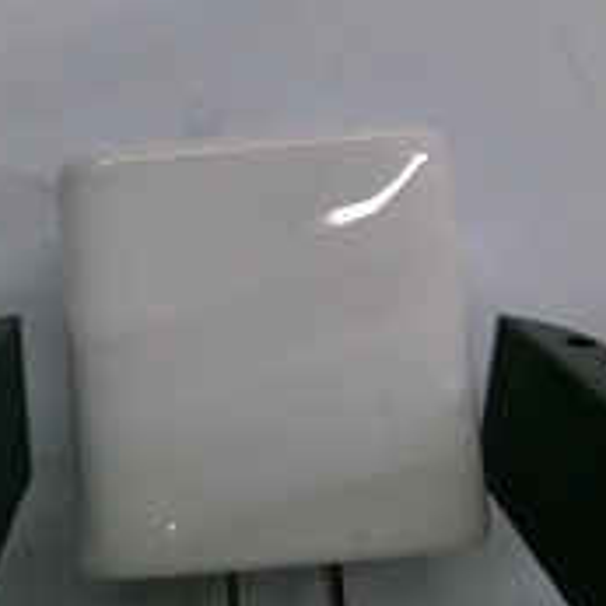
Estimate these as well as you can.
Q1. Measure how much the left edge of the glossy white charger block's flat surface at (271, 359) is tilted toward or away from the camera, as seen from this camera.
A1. 6° toward

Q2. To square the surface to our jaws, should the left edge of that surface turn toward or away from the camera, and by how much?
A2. 0°

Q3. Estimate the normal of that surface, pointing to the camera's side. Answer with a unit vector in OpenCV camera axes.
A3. x=0.14, y=-0.10, z=-0.98

